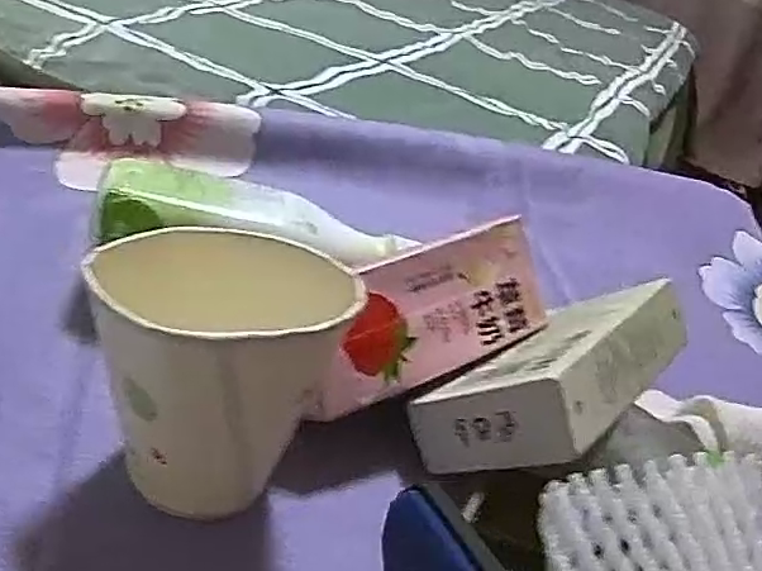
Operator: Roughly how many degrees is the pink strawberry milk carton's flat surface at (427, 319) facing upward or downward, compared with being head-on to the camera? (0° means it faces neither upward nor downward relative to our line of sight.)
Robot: 6 degrees up
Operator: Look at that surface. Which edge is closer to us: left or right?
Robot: left
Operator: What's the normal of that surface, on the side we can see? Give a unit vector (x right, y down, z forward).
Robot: (0.55, -0.12, -0.83)
